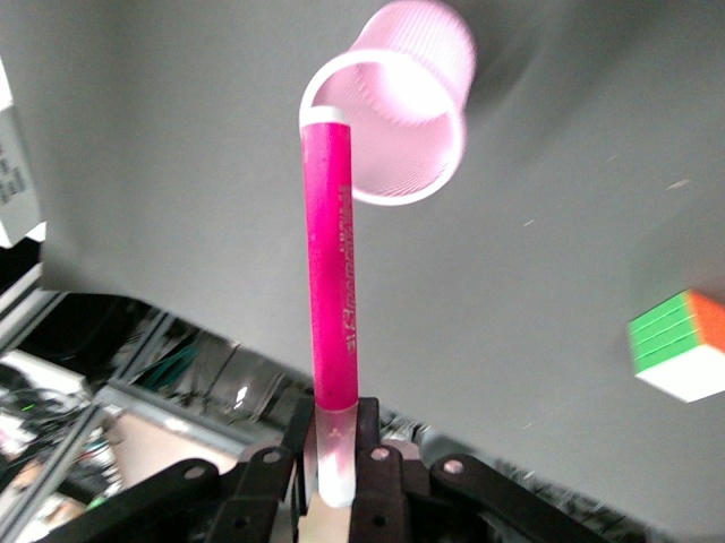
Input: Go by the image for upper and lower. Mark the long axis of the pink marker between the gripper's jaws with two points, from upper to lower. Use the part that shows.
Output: 323,106 and 341,506
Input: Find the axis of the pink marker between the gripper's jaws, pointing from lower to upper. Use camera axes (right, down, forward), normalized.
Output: [-0.03, -0.99, -0.16]
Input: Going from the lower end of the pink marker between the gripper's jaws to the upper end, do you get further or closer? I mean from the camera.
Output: closer
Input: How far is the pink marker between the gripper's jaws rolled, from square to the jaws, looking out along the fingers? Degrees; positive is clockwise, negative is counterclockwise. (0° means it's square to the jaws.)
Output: -1
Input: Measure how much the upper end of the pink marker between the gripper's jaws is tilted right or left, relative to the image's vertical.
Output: 3° left
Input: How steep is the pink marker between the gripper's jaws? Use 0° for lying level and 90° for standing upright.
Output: 36°
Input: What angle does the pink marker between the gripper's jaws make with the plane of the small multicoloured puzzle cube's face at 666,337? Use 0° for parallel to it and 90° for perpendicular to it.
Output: 28°
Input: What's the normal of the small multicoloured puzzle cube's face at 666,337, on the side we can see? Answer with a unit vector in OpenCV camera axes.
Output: [-0.90, -0.42, -0.12]
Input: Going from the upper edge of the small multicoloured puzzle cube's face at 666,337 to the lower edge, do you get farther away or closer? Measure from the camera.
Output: closer
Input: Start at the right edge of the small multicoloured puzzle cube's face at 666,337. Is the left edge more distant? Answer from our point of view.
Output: yep
